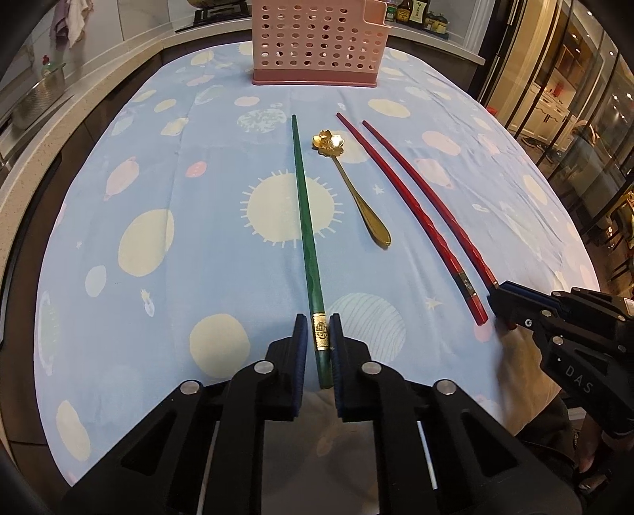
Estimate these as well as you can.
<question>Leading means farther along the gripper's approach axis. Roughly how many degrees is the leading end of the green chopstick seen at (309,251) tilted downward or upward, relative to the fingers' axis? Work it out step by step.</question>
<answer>Ends: upper (293,114); lower (327,388)
Axis, lower to upper (right, down, forward): x=-0.12, y=-0.88, z=0.46
Fingers: x=-0.01, y=-0.27, z=0.96
Result: Upward by 47°</answer>
